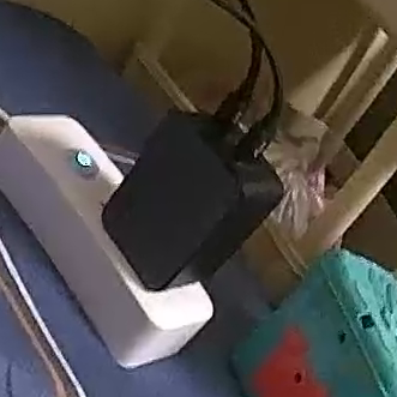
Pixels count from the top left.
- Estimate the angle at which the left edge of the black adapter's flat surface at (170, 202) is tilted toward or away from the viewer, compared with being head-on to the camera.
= away by 32 degrees
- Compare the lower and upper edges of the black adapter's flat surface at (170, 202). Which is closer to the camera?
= upper
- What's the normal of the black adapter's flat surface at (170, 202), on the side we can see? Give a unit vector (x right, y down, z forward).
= x=-0.50, y=0.13, z=-0.86
